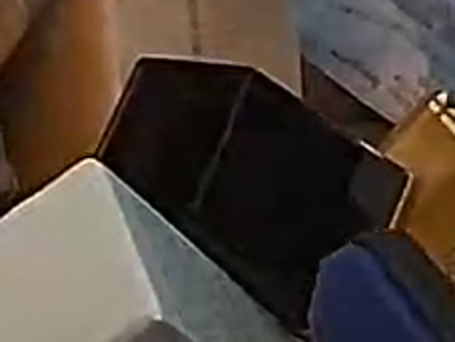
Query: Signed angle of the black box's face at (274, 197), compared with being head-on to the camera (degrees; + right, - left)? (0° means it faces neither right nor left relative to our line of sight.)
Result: 28
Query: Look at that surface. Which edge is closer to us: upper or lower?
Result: Upper
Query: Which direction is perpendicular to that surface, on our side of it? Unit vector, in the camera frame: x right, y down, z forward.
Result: [0.43, 0.12, -0.89]
